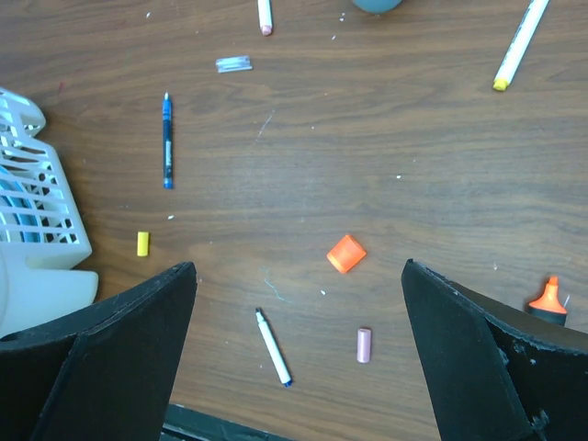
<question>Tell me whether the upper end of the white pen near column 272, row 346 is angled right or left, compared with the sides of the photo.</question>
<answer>left</answer>
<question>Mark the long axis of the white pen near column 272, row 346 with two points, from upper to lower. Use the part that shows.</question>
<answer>column 256, row 308 and column 289, row 386</answer>
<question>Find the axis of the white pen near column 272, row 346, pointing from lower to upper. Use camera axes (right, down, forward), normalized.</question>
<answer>[-0.41, -0.88, 0.23]</answer>
